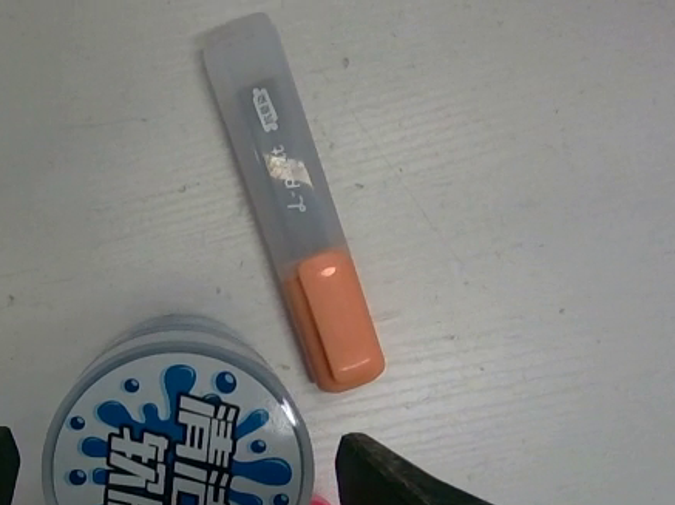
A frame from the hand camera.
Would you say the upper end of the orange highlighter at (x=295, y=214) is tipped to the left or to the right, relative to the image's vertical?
To the left.

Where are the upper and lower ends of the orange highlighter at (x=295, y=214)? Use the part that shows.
(x=232, y=22) and (x=351, y=388)

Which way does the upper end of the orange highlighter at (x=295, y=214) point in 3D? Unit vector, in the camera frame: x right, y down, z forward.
x=-0.32, y=-0.95, z=0.00

